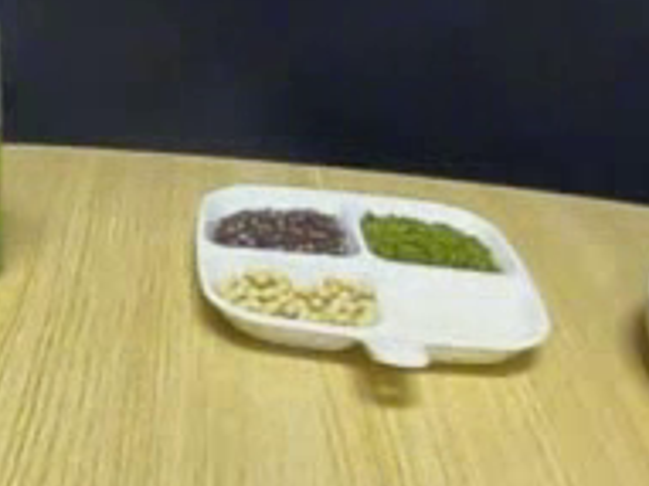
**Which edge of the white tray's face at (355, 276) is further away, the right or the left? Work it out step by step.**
Normal (right, down, forward): x=0.12, y=-0.90, z=-0.42
Result: right

